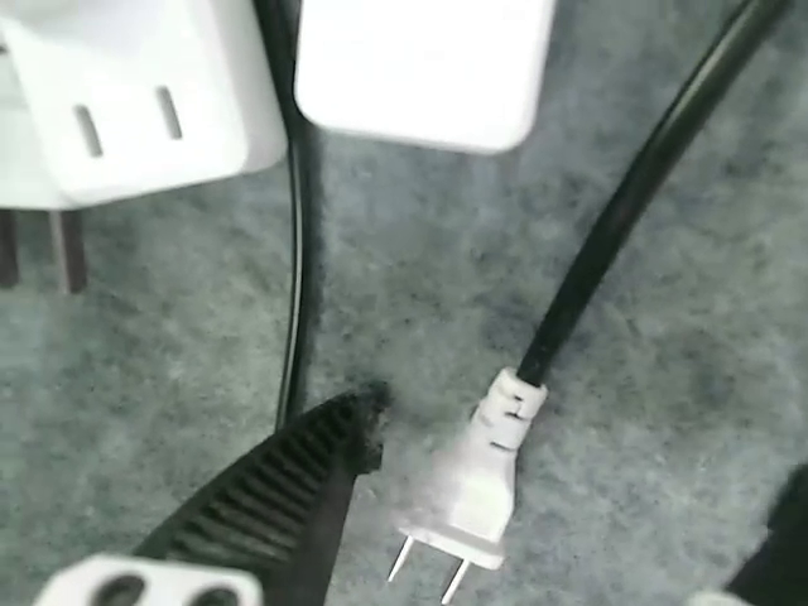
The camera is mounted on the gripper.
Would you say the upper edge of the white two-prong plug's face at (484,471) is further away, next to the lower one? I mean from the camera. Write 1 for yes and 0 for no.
0

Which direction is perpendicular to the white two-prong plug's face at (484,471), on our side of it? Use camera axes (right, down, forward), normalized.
[-0.18, 0.32, -0.93]

